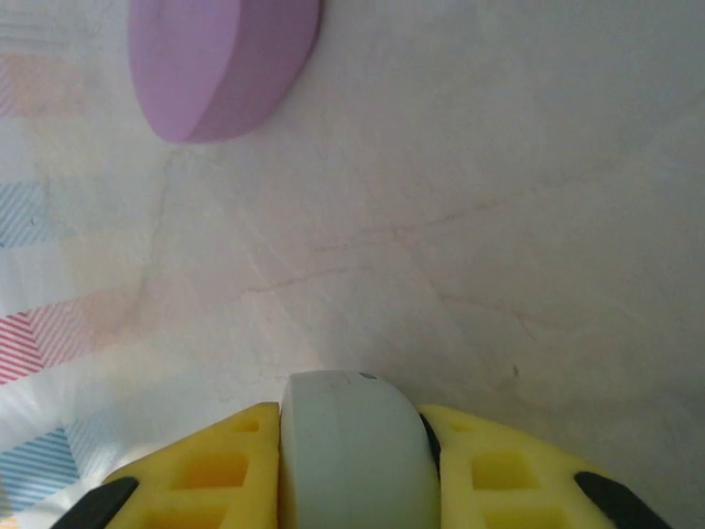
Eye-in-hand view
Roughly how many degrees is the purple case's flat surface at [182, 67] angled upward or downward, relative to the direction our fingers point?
Up by 4°.
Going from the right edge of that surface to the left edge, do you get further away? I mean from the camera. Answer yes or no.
Yes.
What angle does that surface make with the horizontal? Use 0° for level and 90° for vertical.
2°.
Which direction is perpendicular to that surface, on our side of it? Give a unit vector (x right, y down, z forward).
[-0.67, 0.29, -0.69]
